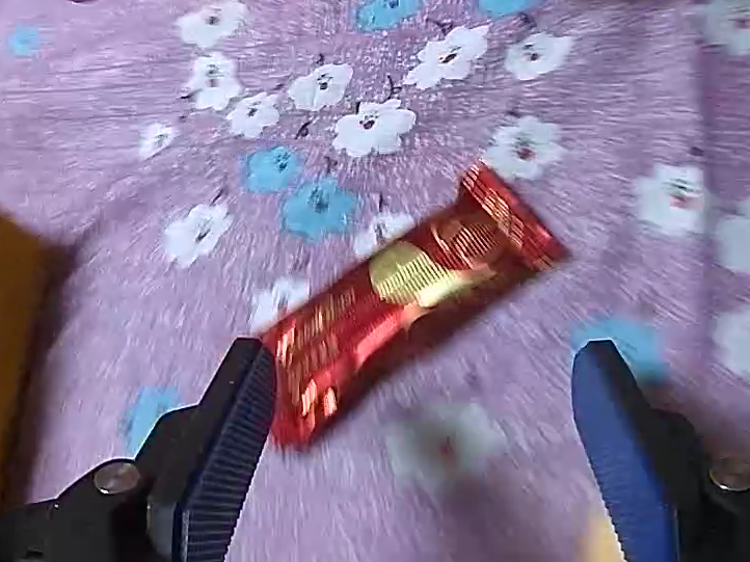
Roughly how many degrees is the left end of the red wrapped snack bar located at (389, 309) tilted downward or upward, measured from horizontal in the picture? Down by 38 degrees.
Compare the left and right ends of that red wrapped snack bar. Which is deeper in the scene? Left.
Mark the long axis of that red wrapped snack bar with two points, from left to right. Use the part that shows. (252, 415) and (525, 200)
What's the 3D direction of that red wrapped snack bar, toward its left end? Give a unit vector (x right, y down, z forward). (-0.77, 0.62, 0.16)
